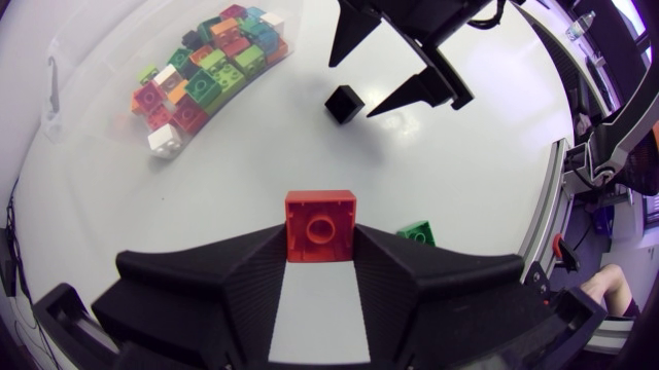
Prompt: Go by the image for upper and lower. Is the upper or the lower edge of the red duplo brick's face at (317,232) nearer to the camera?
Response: Upper.

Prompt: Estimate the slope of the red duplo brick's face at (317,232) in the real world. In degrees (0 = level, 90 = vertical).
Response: 20°.

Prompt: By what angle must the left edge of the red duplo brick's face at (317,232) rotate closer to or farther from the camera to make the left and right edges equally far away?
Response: Turn it 1° farther from the camera.

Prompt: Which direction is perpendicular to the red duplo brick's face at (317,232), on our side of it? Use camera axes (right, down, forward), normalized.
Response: x=0.06, y=0.17, z=-0.98

